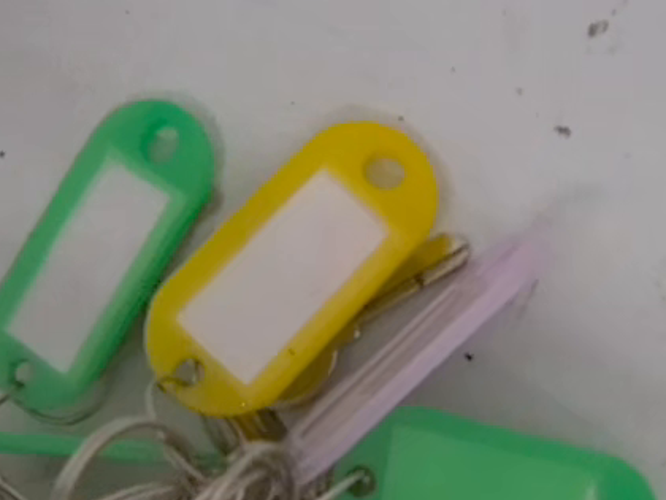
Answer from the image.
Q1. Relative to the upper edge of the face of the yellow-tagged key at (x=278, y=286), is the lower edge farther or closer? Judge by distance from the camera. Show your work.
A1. Normal (right, down, forward): x=-0.14, y=-0.24, z=-0.96
Result: closer

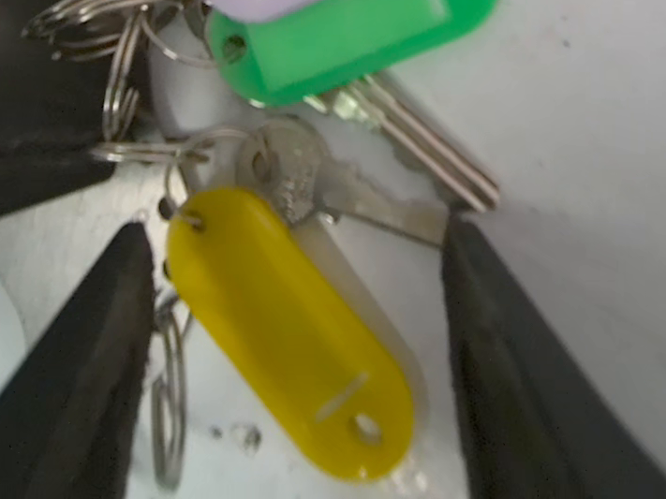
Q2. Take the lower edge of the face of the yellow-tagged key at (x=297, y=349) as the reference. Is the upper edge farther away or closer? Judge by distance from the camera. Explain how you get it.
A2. Normal (right, down, forward): x=-0.21, y=0.36, z=-0.91
Result: closer

